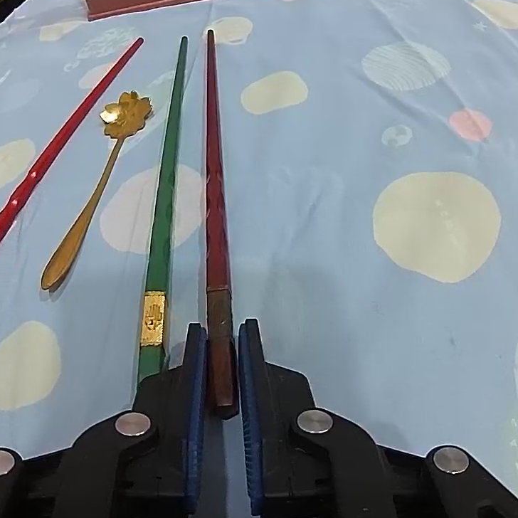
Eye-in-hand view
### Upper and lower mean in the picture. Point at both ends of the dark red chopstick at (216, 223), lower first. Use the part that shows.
(223, 418) and (210, 29)

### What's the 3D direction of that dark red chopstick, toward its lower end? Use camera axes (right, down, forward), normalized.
x=0.09, y=0.78, z=-0.63

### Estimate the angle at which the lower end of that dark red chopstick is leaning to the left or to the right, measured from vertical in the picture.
2 degrees right

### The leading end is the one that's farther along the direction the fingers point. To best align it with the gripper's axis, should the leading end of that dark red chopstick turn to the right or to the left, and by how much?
turn it 3 degrees right

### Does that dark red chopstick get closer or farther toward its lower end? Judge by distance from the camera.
closer

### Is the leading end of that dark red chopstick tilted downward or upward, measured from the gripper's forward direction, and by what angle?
32 degrees up

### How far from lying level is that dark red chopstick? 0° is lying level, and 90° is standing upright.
1 degree

